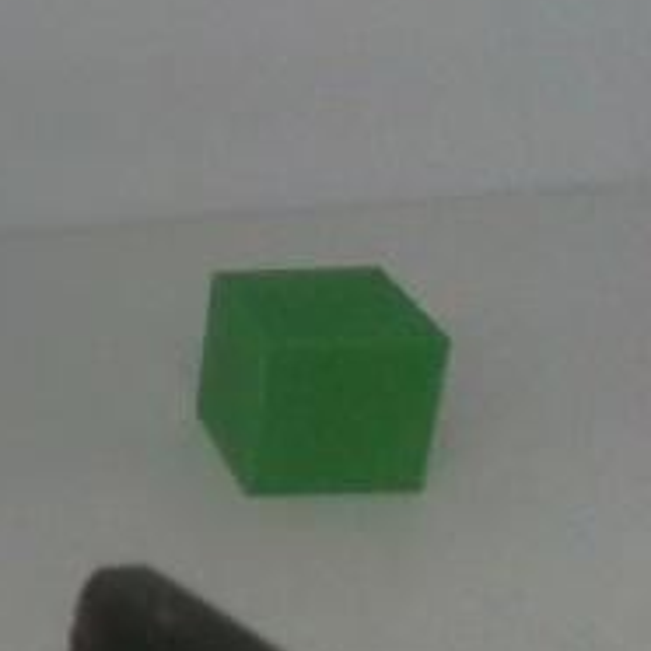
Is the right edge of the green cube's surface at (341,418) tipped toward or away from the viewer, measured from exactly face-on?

Away.

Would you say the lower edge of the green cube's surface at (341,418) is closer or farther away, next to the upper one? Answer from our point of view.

Farther away.

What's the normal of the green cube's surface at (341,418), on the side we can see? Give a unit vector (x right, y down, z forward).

x=0.35, y=0.47, z=-0.81

